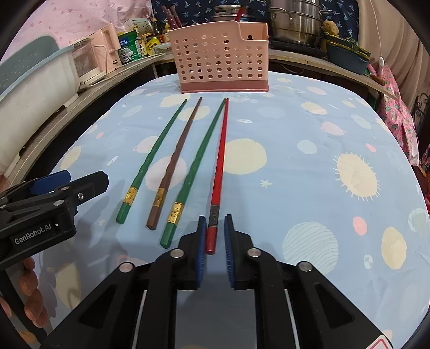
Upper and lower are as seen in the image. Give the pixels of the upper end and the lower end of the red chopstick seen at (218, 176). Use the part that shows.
(227, 98) and (209, 254)
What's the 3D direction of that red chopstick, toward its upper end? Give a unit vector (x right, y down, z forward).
(0.10, -0.76, 0.64)
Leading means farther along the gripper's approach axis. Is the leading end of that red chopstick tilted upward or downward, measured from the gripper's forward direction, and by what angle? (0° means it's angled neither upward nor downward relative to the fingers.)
37° up.
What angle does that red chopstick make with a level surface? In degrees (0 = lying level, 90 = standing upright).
0°.
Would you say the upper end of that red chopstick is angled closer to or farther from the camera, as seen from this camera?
Farther.
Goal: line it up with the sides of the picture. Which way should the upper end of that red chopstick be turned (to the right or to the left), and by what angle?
Turn it 7° left.
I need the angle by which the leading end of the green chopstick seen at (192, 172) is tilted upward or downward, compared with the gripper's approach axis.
38° up.
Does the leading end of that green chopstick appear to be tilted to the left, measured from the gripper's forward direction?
No.
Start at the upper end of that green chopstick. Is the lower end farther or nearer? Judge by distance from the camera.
Nearer.
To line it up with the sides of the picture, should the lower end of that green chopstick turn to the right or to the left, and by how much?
Turn it 23° right.
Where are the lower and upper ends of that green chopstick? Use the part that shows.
(163, 247) and (225, 98)
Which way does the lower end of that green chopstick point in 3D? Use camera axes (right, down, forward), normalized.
(-0.23, 0.75, -0.62)
